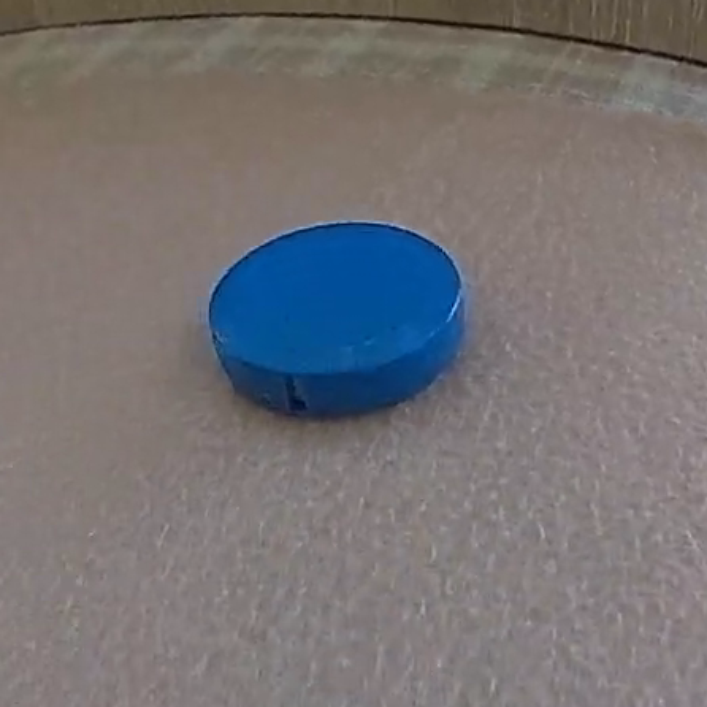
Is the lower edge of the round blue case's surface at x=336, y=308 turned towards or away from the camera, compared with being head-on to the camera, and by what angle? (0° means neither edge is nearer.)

50 deg towards.

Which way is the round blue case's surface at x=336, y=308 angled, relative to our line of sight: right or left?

Left.

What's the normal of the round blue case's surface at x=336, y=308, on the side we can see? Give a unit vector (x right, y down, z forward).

(-0.11, -0.73, -0.67)

